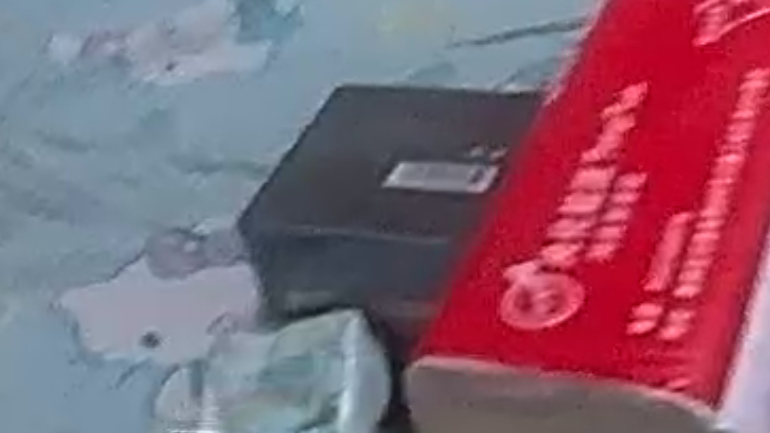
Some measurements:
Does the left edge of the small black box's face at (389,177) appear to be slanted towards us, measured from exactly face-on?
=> No
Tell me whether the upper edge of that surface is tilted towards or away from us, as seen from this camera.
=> Away from us
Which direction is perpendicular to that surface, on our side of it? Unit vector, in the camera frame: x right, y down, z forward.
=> [-0.22, -0.77, -0.59]
